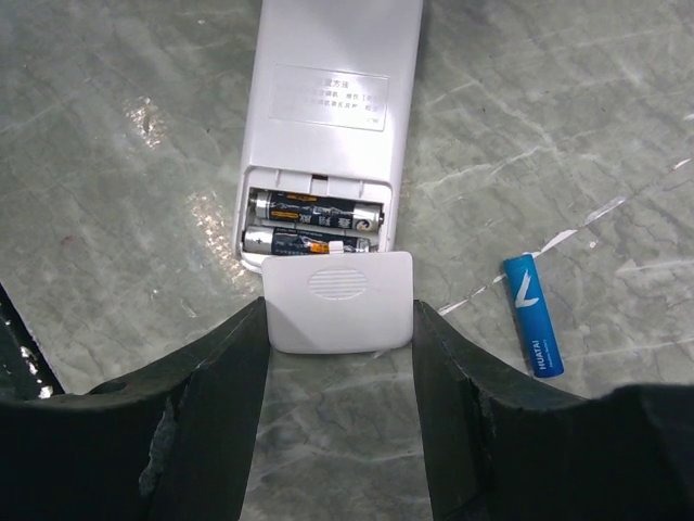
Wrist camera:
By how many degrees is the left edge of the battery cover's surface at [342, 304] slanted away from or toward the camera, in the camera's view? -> 1 degree away
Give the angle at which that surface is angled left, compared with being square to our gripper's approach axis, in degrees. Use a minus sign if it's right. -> -2
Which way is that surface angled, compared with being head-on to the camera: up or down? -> down
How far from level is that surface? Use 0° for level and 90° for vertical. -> 12 degrees
